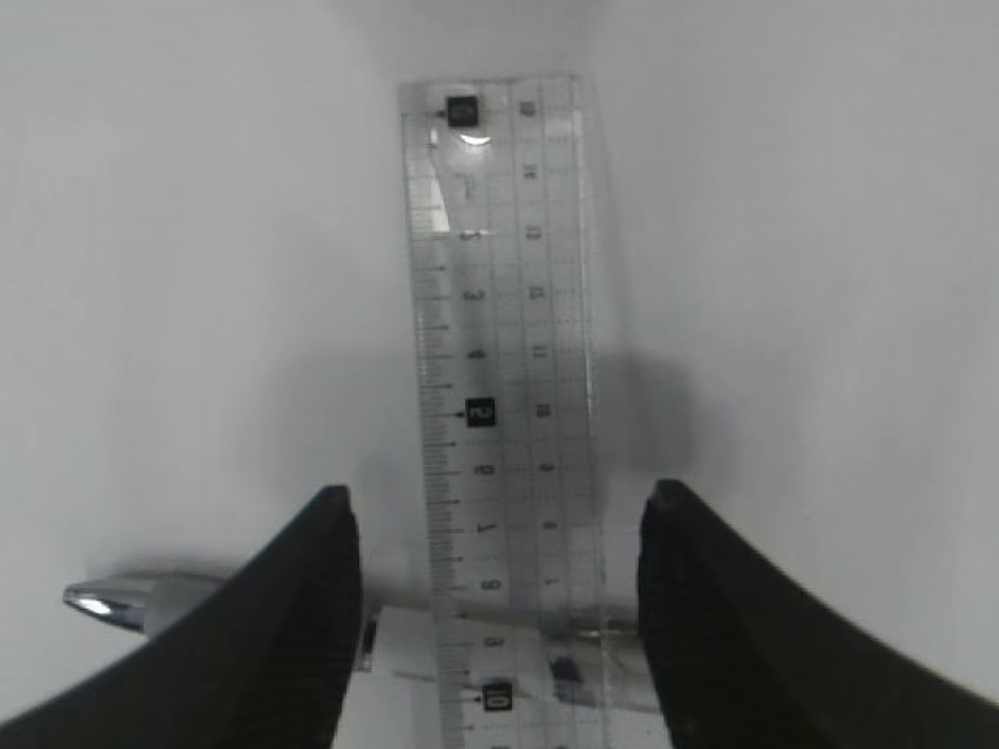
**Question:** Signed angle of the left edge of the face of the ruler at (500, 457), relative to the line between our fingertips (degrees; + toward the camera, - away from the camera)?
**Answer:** -1

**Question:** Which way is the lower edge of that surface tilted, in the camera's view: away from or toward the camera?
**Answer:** Away

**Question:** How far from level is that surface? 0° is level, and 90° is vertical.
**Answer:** 6°

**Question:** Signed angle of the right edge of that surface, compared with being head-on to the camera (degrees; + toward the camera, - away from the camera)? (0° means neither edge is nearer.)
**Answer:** 0

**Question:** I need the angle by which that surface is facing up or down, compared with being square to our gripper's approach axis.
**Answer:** 20° up

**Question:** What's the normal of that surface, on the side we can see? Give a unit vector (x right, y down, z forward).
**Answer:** x=0.00, y=0.12, z=-0.99

